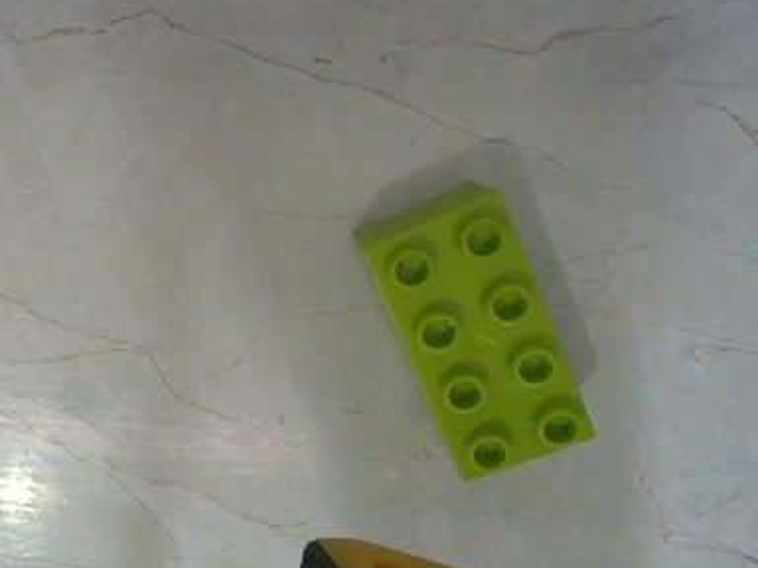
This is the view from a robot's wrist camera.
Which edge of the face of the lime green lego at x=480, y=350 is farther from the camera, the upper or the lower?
The lower edge
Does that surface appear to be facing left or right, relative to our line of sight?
Right
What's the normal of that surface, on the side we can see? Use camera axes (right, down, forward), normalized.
[0.18, 0.24, -0.95]
